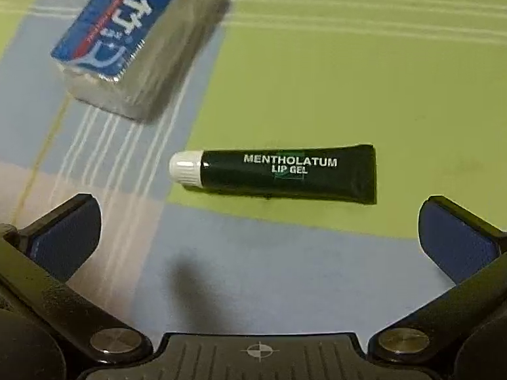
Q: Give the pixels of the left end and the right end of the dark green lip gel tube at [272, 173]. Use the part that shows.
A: [168, 171] and [376, 173]
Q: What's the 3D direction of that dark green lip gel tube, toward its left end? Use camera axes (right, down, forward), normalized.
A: (-0.99, -0.02, 0.12)
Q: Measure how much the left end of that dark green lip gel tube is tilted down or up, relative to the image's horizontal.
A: 1° up
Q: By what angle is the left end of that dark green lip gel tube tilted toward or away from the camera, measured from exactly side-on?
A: 5° away
